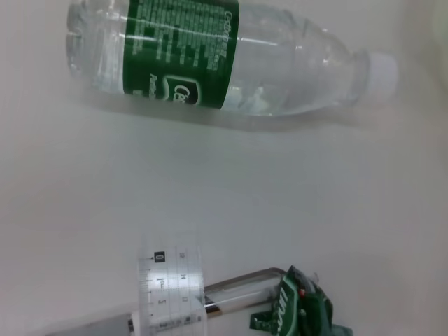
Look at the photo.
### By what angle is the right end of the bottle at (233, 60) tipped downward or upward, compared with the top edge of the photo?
down by 7 degrees

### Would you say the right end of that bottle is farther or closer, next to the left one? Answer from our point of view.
farther

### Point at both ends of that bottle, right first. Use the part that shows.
(397, 81) and (66, 38)

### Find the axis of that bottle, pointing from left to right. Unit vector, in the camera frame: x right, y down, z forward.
[0.97, 0.06, 0.25]

